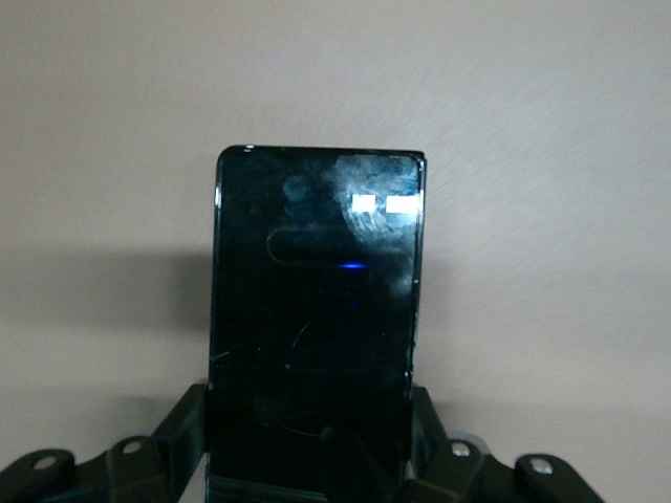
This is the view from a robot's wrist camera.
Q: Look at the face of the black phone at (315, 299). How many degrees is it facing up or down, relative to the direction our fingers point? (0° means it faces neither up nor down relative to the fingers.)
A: 4 degrees up
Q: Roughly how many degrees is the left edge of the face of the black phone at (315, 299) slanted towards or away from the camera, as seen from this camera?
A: 7 degrees away from the camera
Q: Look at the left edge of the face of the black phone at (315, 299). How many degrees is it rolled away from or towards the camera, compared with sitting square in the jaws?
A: 4 degrees away from the camera
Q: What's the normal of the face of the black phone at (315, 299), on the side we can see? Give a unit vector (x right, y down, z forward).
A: (-0.07, 0.03, -1.00)
